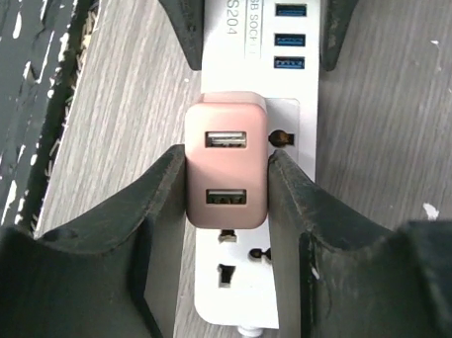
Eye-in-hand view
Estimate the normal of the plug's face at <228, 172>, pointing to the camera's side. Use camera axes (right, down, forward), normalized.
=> x=-0.03, y=0.25, z=-0.97
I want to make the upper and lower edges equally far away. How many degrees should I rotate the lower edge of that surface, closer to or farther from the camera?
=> Turn it 15° closer to the camera.
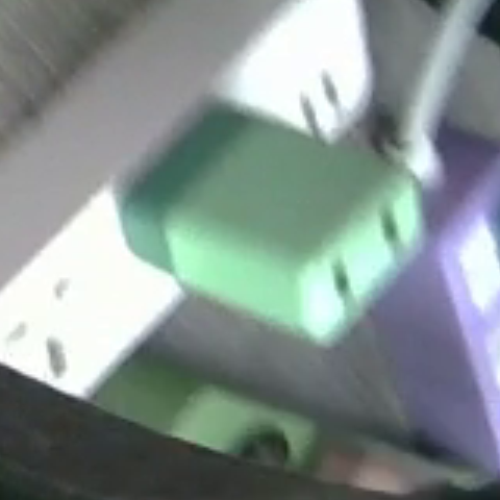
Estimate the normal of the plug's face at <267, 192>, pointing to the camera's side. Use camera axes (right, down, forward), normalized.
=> x=-0.04, y=-0.67, z=-0.74
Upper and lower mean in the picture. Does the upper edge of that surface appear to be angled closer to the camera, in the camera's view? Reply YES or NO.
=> NO
